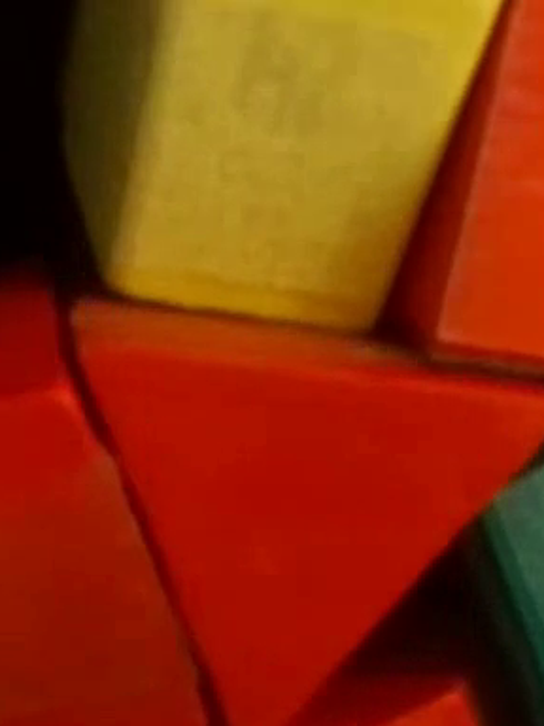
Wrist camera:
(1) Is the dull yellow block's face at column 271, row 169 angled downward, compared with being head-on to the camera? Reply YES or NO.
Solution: YES
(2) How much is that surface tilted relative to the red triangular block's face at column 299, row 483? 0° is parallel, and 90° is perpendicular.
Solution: 4 deg
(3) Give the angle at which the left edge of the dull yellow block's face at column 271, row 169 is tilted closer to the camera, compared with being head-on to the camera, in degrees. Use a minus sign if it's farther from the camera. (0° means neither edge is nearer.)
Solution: 8
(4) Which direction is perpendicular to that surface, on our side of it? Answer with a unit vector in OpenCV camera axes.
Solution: (0.13, 0.34, -0.93)
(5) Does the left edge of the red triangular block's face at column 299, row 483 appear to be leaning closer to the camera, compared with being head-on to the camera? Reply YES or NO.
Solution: YES
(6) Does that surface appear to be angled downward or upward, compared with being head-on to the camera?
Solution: downward
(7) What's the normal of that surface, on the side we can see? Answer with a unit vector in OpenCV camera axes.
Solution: (0.13, 0.27, -0.95)
